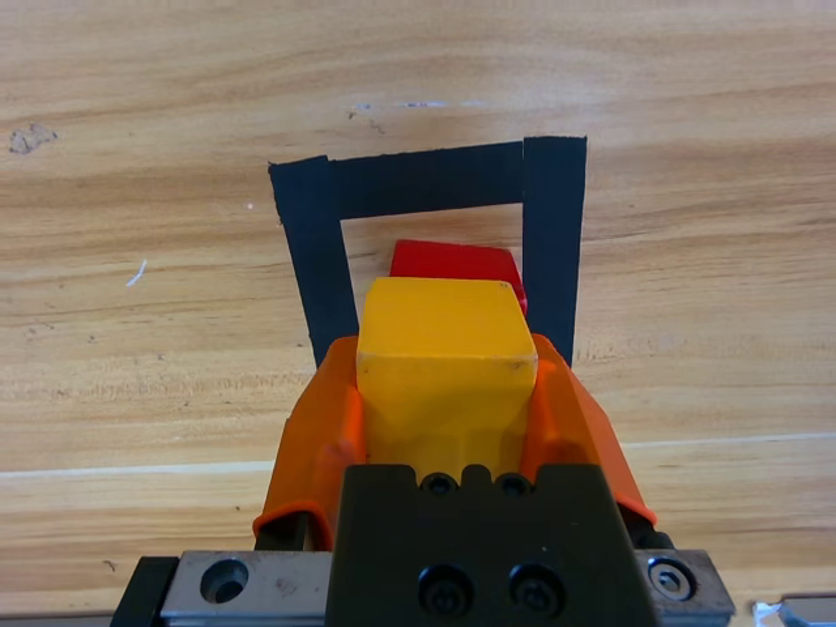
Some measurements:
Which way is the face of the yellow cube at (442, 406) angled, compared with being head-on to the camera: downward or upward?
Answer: Down
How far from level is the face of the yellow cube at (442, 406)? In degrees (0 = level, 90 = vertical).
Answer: 4°
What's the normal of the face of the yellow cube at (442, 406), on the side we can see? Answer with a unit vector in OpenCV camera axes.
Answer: x=-0.01, y=0.42, z=-0.91
